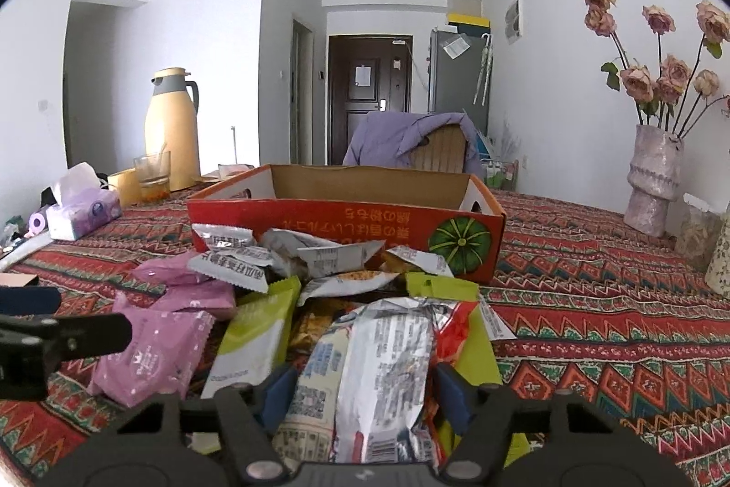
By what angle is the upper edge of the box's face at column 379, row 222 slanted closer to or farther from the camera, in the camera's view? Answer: 20° closer
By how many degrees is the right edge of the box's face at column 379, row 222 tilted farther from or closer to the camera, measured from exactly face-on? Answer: 7° closer
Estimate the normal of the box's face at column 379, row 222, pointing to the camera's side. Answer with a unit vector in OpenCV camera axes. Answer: x=-0.16, y=0.39, z=-0.91
